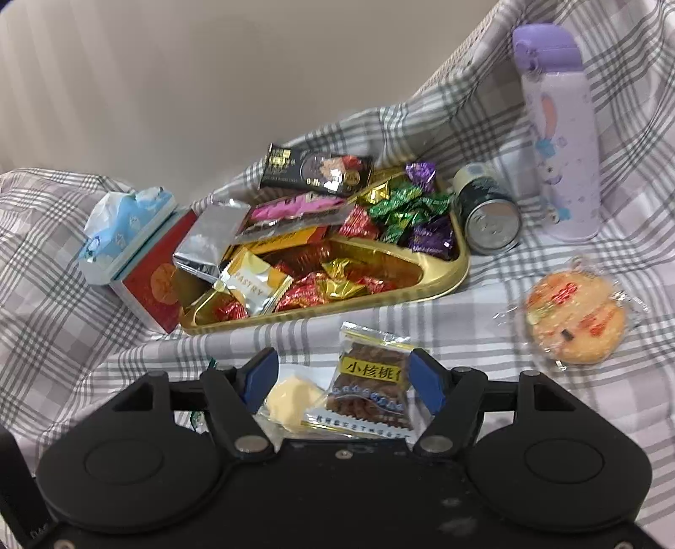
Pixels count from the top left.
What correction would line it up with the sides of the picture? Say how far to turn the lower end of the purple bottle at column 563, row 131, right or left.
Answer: Turn it 10 deg left
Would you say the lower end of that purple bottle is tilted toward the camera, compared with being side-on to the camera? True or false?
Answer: False
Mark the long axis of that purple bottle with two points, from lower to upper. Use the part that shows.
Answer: column 573, row 242 and column 534, row 23
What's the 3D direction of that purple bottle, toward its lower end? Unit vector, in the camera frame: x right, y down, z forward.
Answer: (0.38, 0.80, 0.46)
